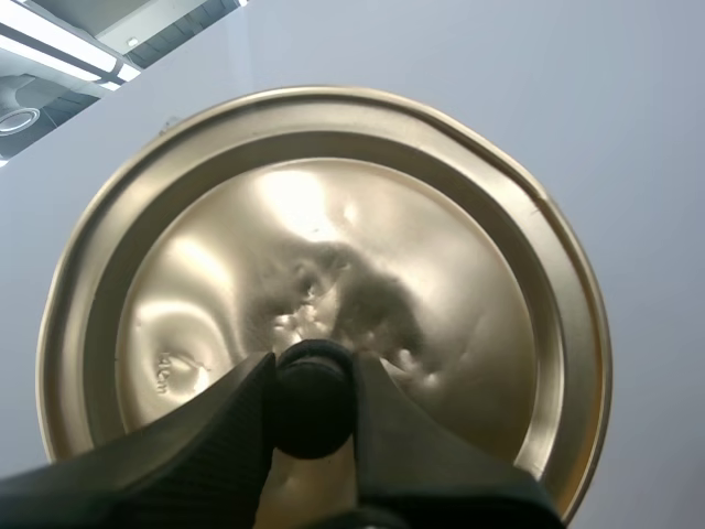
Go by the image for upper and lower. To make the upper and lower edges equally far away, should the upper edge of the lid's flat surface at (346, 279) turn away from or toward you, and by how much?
Turn it toward me by 2°
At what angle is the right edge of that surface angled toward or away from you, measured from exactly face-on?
Toward me by 3°
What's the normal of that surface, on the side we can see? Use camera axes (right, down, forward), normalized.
x=-0.04, y=-0.07, z=-1.00
